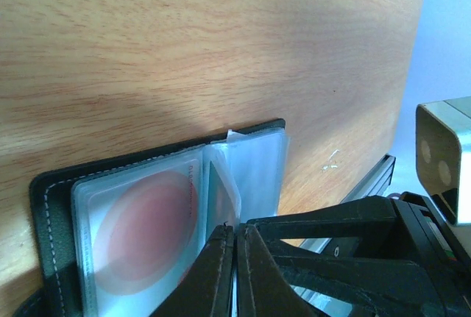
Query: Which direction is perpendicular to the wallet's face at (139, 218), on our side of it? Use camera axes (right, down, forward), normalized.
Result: x=0.76, y=0.25, z=-0.60
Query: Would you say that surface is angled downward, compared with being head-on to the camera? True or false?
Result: True.
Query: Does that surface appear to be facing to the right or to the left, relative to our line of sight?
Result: Right.
